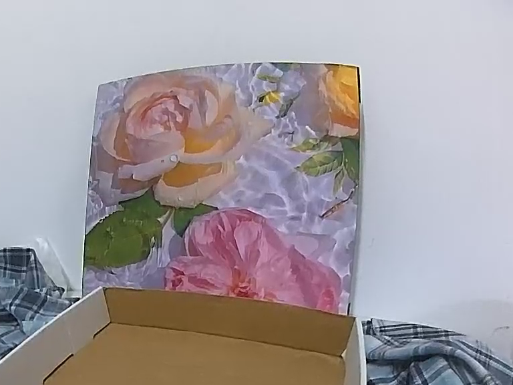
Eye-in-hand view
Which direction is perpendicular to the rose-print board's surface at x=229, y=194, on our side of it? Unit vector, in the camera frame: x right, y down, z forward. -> (-0.24, -0.24, -0.94)
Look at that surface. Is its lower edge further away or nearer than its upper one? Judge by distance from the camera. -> nearer
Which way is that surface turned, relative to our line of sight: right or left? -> left
